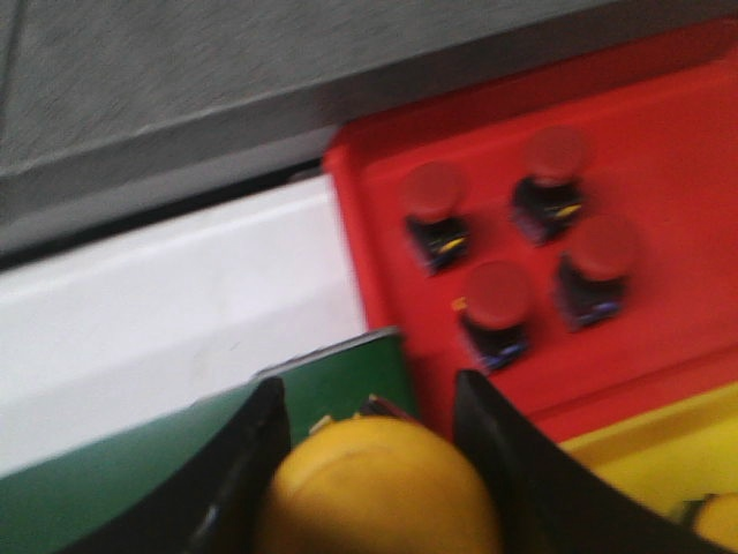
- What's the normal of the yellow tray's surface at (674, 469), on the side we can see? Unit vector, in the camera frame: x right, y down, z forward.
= x=-0.10, y=-0.42, z=-0.90
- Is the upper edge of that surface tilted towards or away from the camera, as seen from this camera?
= Away
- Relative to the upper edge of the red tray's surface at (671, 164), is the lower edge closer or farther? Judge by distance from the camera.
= Closer
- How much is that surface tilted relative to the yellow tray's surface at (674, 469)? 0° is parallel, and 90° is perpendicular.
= 2 degrees
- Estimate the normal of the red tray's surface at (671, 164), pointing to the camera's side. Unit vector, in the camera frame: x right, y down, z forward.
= x=-0.13, y=-0.44, z=-0.89
